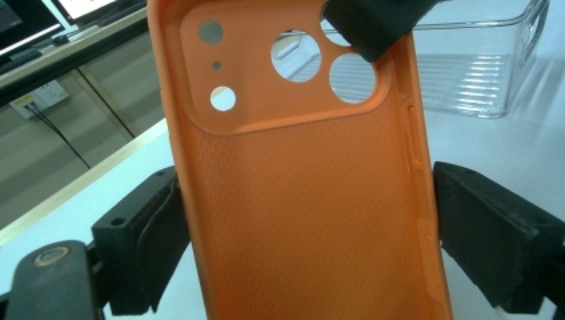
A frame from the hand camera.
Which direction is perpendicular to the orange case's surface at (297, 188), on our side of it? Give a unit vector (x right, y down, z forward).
[0.14, 0.03, -0.99]
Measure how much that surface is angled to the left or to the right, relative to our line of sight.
right by 11 deg
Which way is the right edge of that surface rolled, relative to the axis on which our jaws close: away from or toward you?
away
